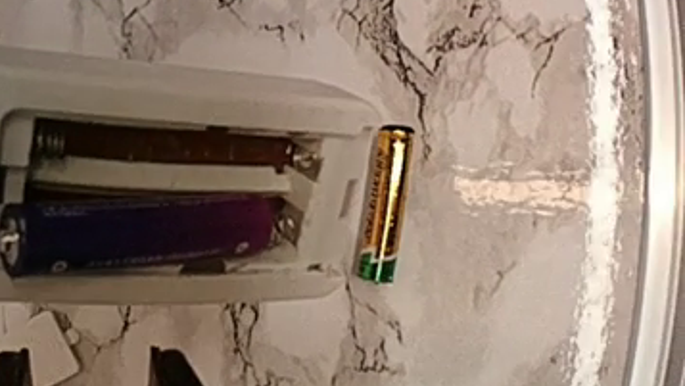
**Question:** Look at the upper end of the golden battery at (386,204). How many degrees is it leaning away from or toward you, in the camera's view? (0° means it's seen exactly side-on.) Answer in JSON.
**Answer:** {"direction": "away", "degrees": 1}

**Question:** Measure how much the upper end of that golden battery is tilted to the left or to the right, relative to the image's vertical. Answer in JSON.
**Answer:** {"direction": "right", "degrees": 7}

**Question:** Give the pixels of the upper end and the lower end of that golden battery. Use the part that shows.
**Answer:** (394,126) and (375,282)

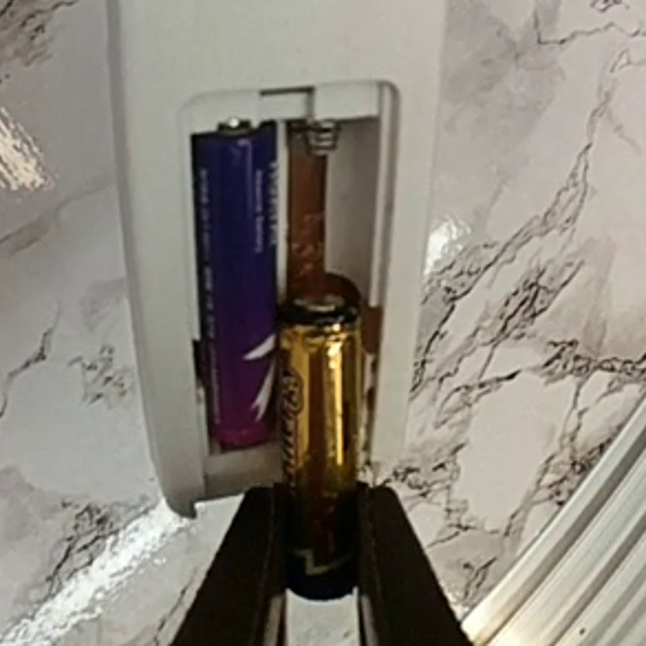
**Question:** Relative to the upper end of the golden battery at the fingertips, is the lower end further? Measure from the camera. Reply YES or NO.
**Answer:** YES

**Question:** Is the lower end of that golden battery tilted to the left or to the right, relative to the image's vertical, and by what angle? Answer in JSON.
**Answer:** {"direction": "none", "degrees": 0}

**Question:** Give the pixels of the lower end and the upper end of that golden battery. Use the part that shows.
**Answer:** (321,596) and (322,276)

